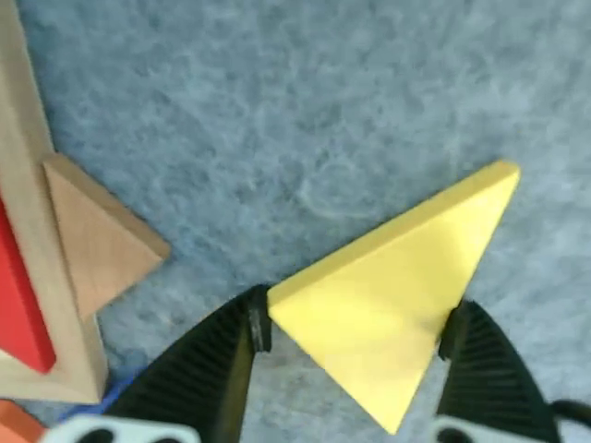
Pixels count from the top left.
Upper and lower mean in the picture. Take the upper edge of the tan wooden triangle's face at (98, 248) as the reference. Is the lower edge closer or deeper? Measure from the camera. deeper
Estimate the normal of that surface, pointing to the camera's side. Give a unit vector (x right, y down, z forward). (-0.06, 0.50, -0.86)
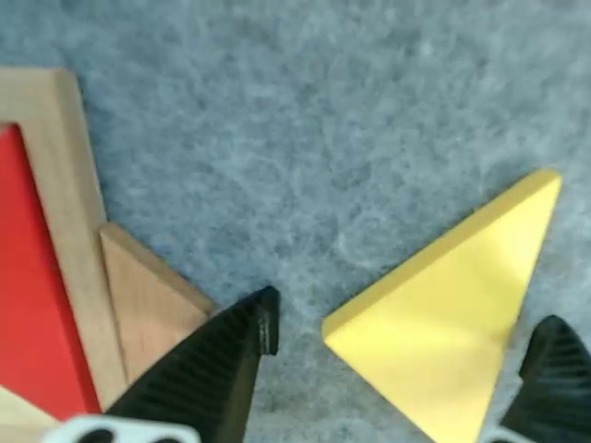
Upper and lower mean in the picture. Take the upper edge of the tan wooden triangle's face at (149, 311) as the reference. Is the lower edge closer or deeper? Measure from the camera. deeper
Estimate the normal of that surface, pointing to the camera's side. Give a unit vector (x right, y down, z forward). (-0.05, 0.41, -0.91)
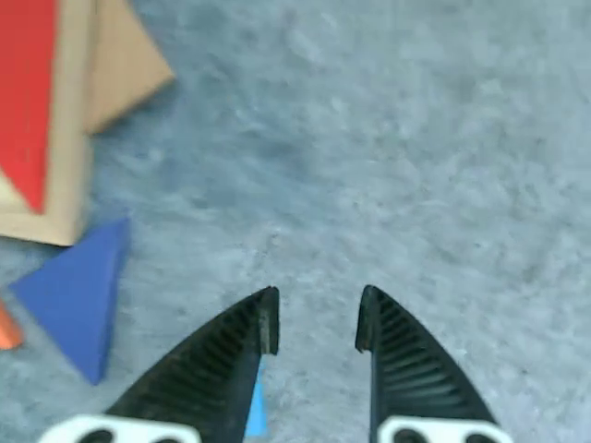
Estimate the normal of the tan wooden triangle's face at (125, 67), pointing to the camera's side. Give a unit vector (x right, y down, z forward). (-0.01, 0.22, -0.98)
